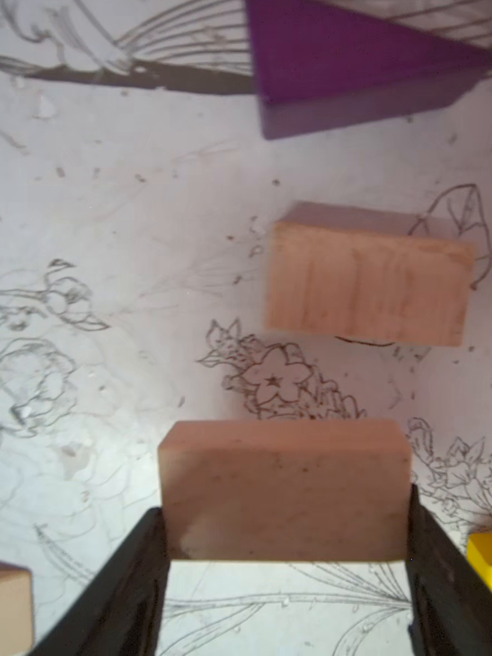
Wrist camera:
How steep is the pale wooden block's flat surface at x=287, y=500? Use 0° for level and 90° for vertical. 4 degrees
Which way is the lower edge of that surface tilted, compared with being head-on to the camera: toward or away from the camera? Away
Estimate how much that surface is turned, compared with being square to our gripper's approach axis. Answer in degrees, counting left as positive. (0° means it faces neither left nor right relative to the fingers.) 1
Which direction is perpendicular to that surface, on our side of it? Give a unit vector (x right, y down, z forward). [-0.12, 0.20, -0.97]
